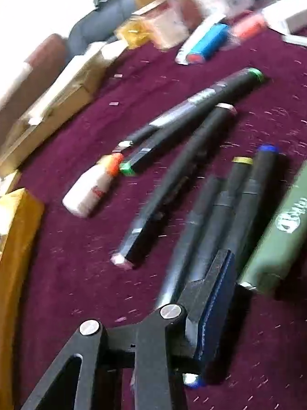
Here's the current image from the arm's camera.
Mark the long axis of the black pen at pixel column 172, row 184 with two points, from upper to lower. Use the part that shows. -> column 229, row 104 and column 121, row 268
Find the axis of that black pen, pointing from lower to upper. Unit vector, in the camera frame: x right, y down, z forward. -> (0.55, -0.83, 0.03)
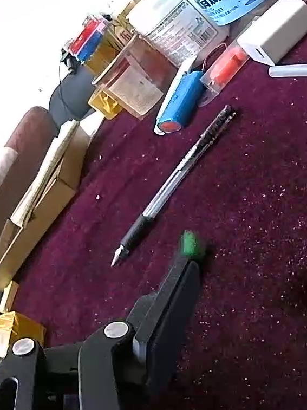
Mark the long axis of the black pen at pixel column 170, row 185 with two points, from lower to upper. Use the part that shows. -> column 111, row 266 and column 233, row 107
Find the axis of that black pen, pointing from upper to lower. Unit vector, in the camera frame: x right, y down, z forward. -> (-0.60, 0.78, 0.17)
